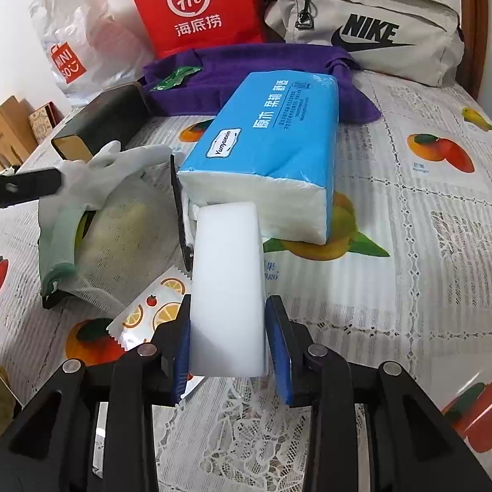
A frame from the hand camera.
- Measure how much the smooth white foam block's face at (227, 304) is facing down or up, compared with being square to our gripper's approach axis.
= 42 degrees up
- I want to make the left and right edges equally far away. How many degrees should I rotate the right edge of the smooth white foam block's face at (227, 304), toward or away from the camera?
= turn it 4 degrees away from the camera
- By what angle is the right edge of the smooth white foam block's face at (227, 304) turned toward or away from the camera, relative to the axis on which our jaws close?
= 3 degrees toward
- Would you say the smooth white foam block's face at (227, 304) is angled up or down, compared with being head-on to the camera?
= up
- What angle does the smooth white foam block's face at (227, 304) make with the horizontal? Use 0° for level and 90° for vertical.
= 11 degrees
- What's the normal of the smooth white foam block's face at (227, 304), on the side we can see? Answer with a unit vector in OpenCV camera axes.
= (-0.01, -0.43, -0.90)
